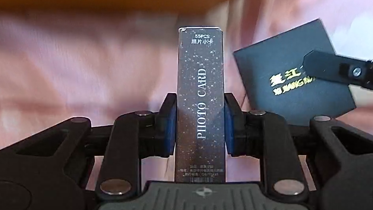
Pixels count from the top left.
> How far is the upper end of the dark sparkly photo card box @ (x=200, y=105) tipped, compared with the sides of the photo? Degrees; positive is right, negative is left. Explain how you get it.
Ends: upper (x=198, y=26); lower (x=203, y=184)
Result: -2
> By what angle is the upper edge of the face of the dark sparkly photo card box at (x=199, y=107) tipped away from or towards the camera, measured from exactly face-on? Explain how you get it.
Normal (right, down, forward): x=-0.01, y=-0.22, z=-0.97
Result: away from the camera by 12°
